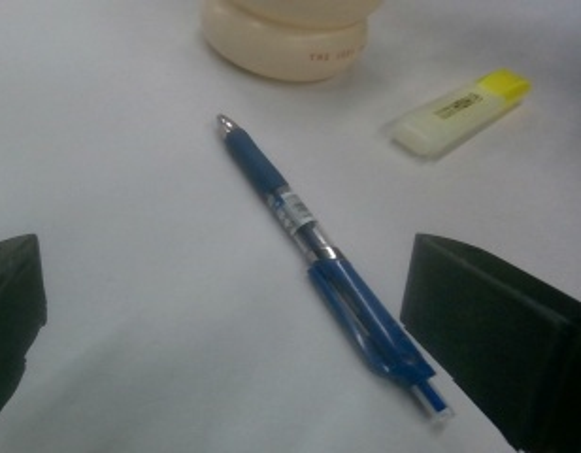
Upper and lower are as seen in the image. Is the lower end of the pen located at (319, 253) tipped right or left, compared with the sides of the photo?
right
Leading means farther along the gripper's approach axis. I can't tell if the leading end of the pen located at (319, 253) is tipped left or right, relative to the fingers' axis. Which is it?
left
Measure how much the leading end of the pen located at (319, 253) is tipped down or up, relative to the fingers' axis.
37° up
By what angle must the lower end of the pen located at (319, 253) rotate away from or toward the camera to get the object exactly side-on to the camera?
turn it 23° away from the camera
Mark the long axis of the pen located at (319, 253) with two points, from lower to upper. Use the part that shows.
(438, 422) and (220, 115)
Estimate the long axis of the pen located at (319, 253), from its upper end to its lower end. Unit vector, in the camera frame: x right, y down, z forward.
x=0.51, y=0.75, z=-0.42
